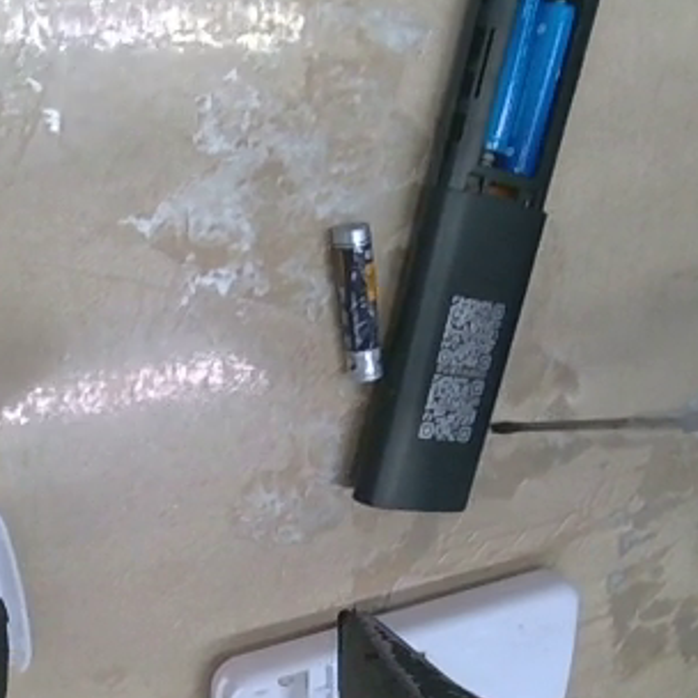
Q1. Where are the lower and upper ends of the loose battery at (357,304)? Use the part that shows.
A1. (367,383) and (347,223)

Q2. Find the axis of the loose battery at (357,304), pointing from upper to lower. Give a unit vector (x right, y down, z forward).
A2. x=0.13, y=0.95, z=0.27

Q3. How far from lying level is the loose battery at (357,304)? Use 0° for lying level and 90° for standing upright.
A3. 3°.

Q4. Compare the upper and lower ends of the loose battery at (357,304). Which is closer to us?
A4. Upper.

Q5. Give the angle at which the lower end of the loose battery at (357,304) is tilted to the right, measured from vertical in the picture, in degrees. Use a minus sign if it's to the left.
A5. 7

